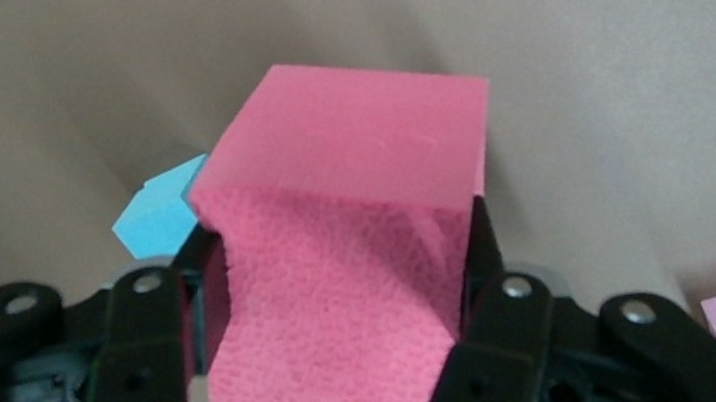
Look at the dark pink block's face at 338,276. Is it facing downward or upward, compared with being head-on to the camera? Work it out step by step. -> Normal (right, down, forward): (-0.22, 0.47, -0.85)
Result: down
